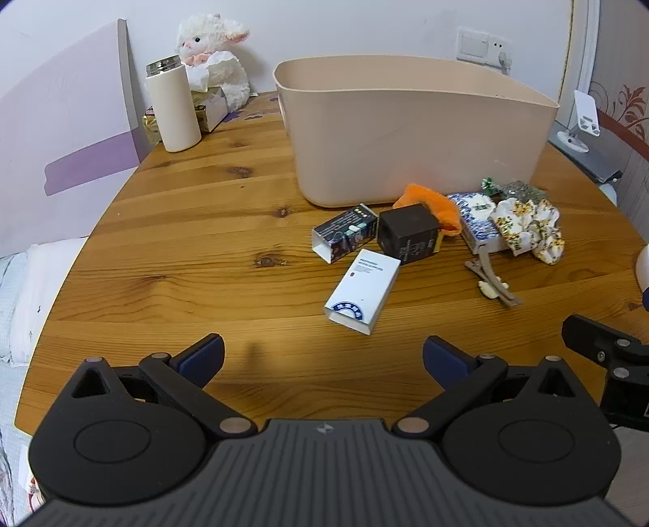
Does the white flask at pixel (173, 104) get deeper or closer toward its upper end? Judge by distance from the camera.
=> Closer
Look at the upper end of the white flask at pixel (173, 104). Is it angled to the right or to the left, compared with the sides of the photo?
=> To the left
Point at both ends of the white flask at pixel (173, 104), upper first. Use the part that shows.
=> (165, 58) and (183, 149)
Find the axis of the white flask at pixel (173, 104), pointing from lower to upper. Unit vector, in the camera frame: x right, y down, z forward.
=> x=0.00, y=-0.69, z=-0.73
